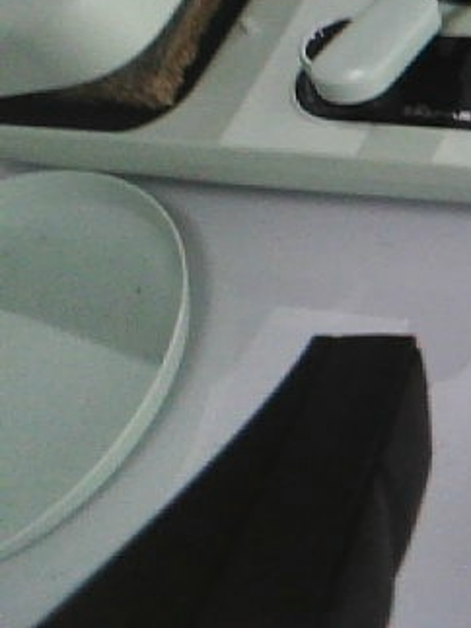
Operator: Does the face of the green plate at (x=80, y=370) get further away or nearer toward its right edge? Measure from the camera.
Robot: nearer
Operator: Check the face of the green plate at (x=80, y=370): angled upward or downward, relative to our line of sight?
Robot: upward
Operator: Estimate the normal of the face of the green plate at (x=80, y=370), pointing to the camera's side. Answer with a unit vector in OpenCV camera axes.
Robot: x=-0.45, y=-0.48, z=-0.75
